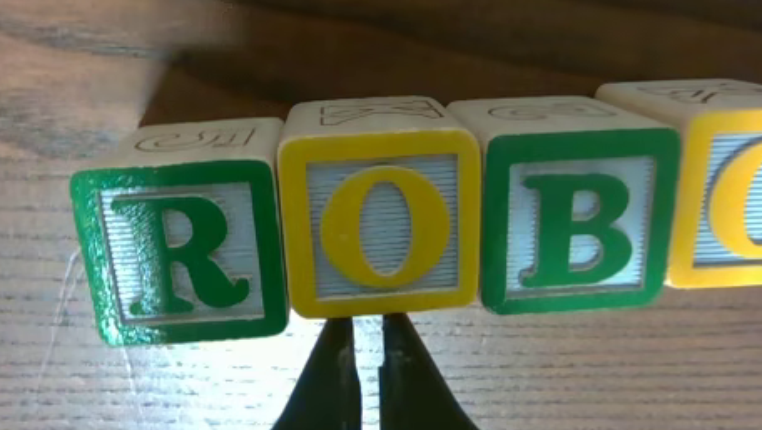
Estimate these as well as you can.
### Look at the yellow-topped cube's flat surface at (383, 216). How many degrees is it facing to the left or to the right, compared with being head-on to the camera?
Right by 4°.

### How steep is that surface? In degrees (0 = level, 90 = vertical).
2°.

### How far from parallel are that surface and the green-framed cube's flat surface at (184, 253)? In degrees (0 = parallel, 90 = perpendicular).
2°.

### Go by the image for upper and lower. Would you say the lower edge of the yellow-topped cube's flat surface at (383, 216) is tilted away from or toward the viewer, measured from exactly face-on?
Away.

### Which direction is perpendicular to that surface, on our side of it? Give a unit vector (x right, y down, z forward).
x=0.06, y=0.36, z=-0.93

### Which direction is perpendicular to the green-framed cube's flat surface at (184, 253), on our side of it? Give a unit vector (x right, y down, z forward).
x=0.07, y=0.39, z=-0.92

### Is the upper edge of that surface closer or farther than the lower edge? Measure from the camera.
Closer.

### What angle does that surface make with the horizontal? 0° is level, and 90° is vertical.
2°.

